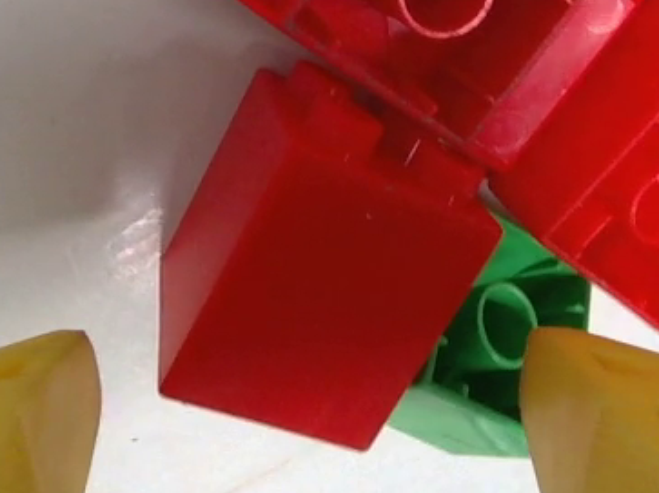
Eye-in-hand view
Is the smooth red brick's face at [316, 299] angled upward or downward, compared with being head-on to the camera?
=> down
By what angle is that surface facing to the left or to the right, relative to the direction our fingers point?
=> right by 10 degrees
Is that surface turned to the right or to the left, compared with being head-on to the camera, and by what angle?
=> right by 13 degrees
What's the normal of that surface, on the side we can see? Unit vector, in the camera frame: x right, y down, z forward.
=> [0.20, 0.52, -0.83]
